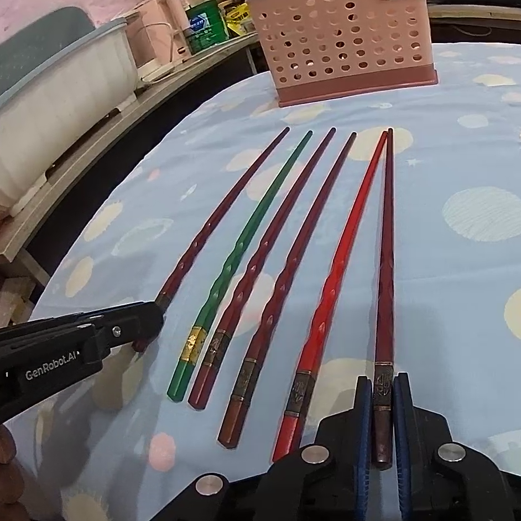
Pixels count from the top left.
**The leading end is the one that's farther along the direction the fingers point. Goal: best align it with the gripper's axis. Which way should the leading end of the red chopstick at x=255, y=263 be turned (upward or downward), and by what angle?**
Turn it downward by 41°.

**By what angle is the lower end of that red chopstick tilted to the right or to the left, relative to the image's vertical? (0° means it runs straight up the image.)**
To the left by 27°.

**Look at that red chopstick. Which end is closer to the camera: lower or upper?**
The lower end.

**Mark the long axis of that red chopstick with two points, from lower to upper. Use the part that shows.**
x=194, y=407 and x=334, y=128

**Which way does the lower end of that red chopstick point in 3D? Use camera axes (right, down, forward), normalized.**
[-0.38, 0.75, -0.54]

